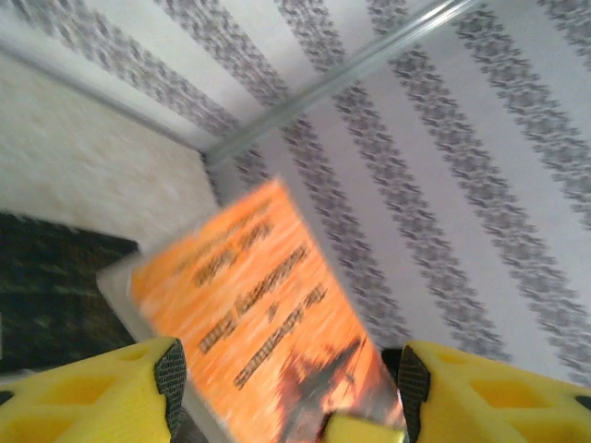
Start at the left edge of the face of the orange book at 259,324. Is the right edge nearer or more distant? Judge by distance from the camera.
more distant
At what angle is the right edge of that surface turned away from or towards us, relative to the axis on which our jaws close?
42° away from us
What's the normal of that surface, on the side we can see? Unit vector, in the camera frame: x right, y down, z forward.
x=0.68, y=-0.27, z=-0.68
